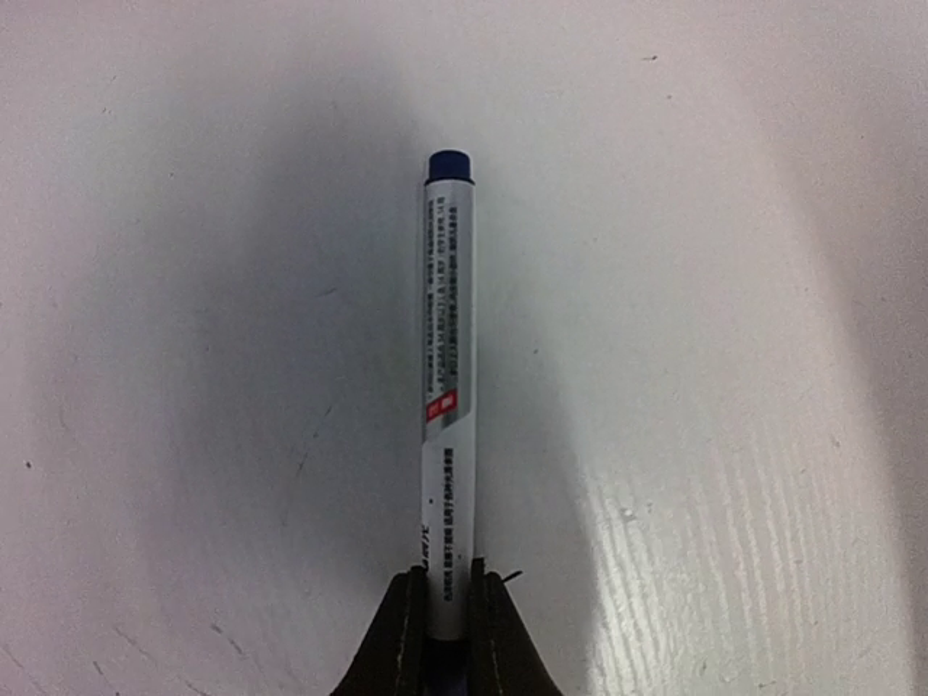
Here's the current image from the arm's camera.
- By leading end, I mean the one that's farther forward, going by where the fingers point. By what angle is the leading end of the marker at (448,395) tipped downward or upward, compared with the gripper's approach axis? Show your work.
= Ends: upper (447,151); lower (449,640)
Axis, lower to upper (right, down, forward): (-0.01, -1.00, 0.07)
Fingers: (-0.02, -0.45, 0.89)
Result: Upward by 60°
